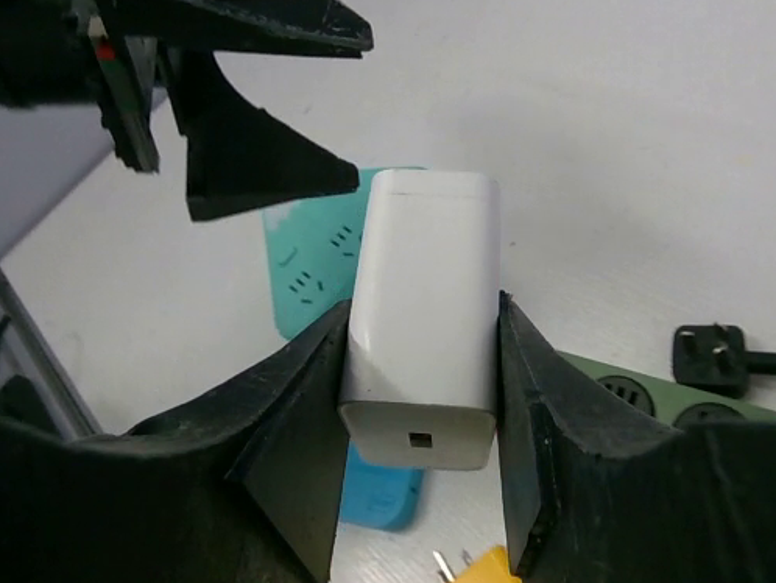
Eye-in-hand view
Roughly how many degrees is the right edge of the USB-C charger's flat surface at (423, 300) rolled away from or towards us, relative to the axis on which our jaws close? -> away by 3 deg
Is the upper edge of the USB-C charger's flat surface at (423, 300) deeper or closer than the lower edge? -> deeper
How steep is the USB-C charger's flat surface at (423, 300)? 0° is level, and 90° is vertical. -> 24 deg
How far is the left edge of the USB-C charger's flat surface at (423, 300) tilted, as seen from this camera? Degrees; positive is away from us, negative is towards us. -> 0
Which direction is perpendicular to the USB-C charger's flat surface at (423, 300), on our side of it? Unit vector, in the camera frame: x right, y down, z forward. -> x=-0.05, y=-0.43, z=-0.90
